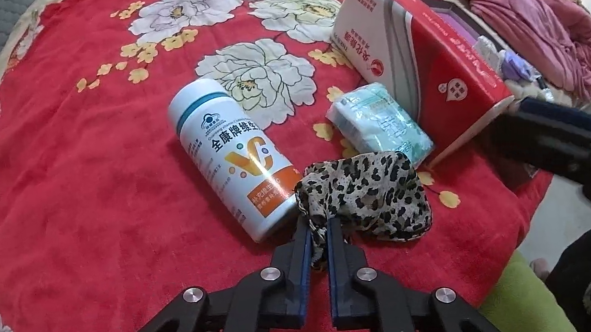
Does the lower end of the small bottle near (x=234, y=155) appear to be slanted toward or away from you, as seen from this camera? toward me
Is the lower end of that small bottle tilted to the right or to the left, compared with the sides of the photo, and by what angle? to the right by 36°
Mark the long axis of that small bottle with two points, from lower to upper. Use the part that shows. (x=286, y=223) and (x=187, y=85)
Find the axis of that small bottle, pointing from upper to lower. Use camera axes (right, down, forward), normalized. [0.62, 0.75, -0.23]
